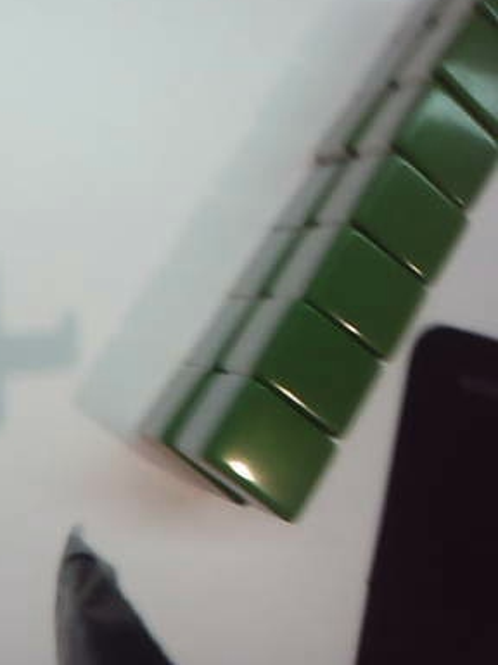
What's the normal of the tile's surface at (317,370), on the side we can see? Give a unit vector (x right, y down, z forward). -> (0.59, 0.06, -0.80)
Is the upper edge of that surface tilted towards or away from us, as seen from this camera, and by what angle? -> Towards by 7°.
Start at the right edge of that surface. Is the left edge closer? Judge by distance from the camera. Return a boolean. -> True
